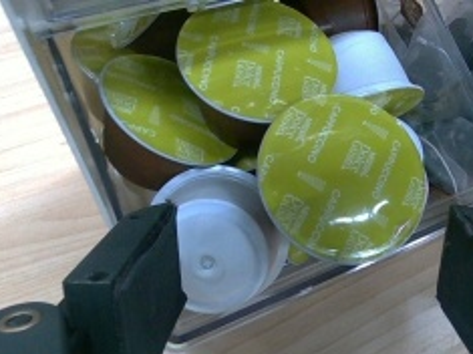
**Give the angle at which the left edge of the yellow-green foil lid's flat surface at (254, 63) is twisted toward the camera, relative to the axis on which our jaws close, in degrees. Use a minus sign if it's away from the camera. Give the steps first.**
Normal (right, down, forward): x=0.13, y=-0.50, z=-0.86
Line between the fingertips: x=0.99, y=-0.01, z=-0.11
Result: 13

